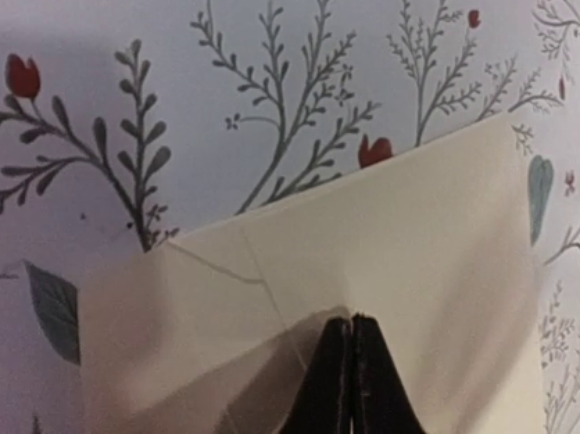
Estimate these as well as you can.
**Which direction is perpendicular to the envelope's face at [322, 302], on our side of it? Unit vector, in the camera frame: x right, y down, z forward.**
(0.52, 0.10, -0.85)

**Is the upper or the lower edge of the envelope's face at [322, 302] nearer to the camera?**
The upper edge.

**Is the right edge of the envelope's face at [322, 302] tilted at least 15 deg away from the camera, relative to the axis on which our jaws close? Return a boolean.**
True

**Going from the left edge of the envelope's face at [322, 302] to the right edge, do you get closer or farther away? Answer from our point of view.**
Farther away.

